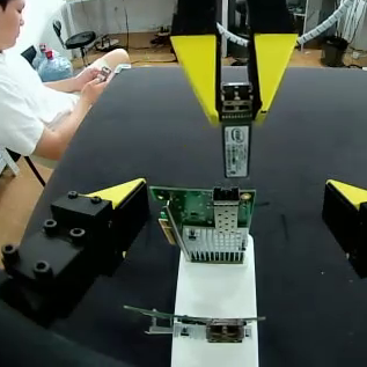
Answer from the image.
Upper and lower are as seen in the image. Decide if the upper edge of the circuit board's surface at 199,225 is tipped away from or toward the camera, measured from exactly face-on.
Toward
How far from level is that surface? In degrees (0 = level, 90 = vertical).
85°
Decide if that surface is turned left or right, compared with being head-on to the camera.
Left
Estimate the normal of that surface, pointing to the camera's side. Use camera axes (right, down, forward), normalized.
x=-0.18, y=0.76, z=-0.63
